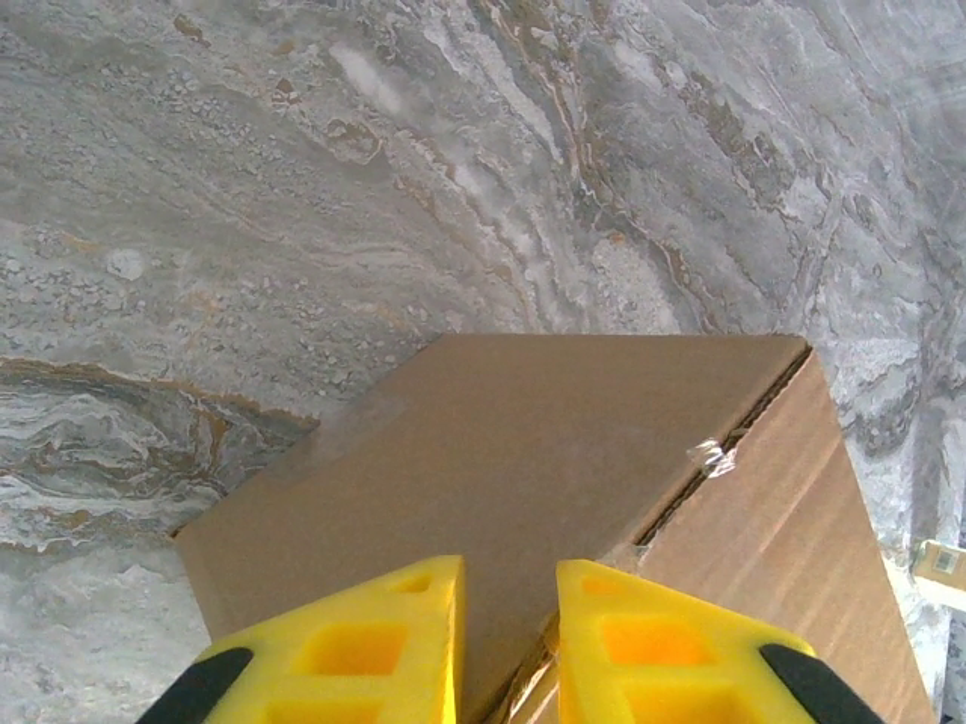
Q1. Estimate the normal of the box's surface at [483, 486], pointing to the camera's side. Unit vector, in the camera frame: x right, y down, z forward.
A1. (-0.47, -0.82, -0.33)

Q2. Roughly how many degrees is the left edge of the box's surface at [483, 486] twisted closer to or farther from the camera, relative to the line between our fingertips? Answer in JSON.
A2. {"direction": "farther", "degrees": 27}

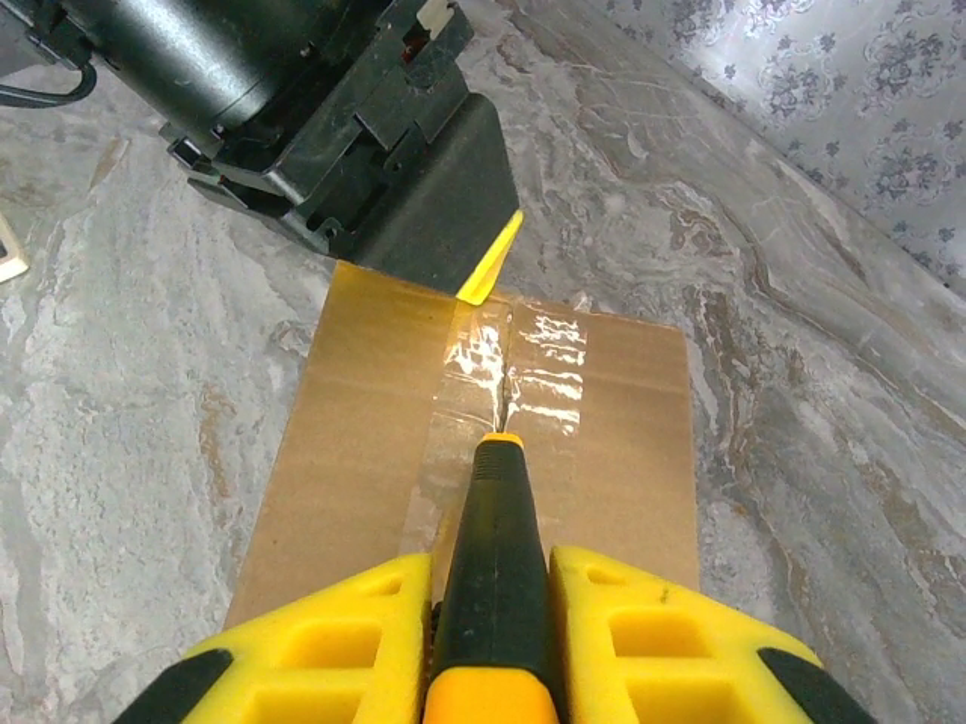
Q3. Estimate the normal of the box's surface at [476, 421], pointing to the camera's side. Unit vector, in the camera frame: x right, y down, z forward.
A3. (0.12, -0.48, -0.87)

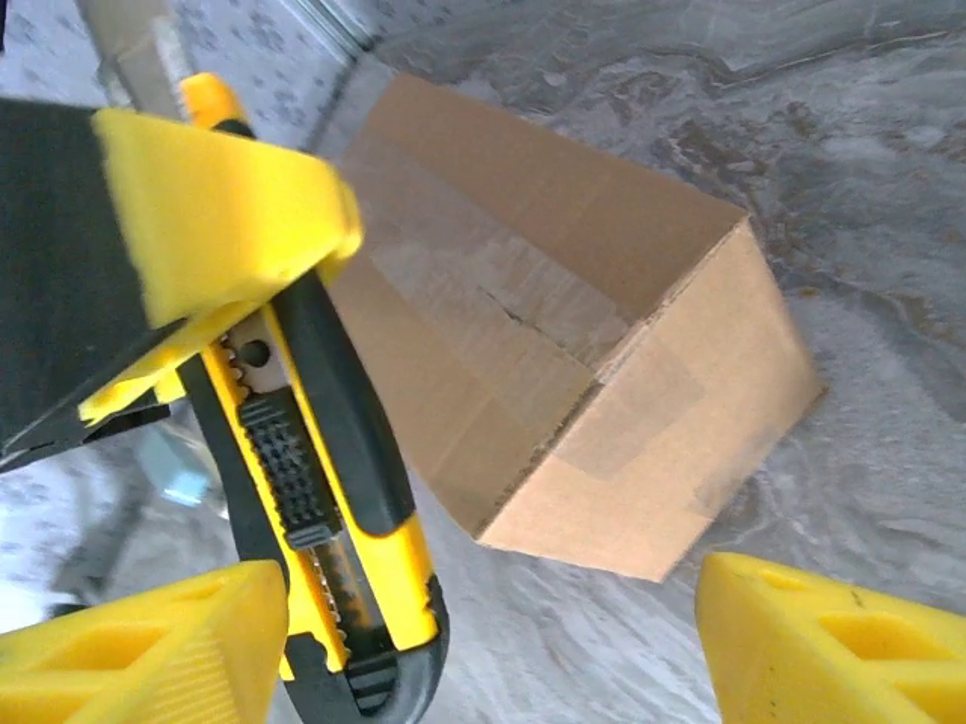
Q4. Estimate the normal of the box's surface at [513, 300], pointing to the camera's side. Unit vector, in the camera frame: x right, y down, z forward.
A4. (-0.58, -0.36, -0.73)

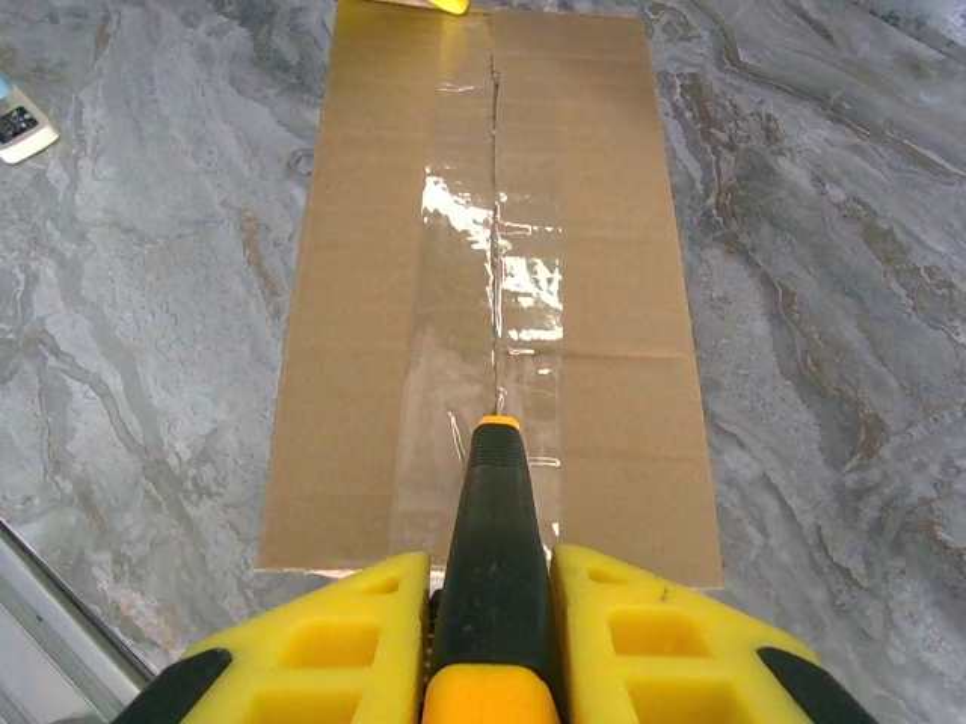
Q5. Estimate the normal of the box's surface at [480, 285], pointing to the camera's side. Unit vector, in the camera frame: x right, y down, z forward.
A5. (0.06, -0.37, -0.93)

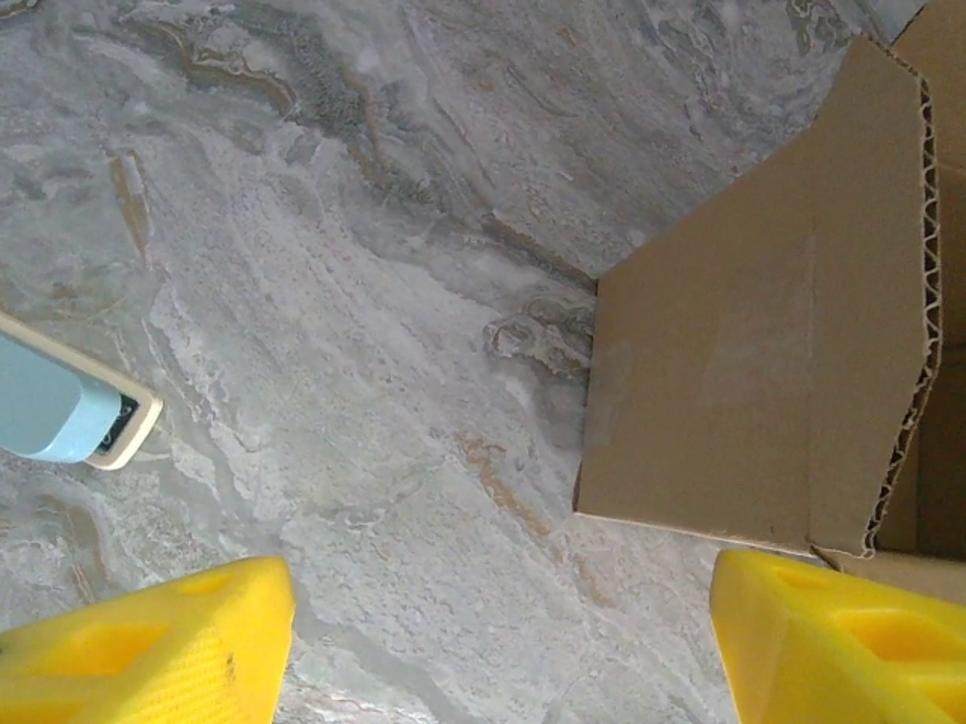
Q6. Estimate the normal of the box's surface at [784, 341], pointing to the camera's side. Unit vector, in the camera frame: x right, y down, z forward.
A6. (-0.98, -0.16, -0.14)

